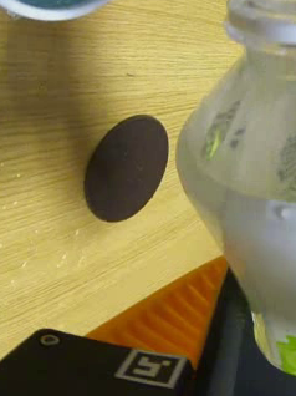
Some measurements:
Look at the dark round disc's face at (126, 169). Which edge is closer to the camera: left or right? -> The left edge.
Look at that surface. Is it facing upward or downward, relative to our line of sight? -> Downward.
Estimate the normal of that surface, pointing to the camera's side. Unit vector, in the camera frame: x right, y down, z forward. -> [0.75, 0.38, -0.54]
